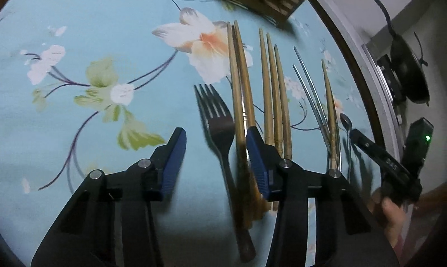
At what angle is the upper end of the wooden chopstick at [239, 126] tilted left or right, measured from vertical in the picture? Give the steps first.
Ends: upper [228, 22]; lower [246, 228]
Result: left by 5 degrees

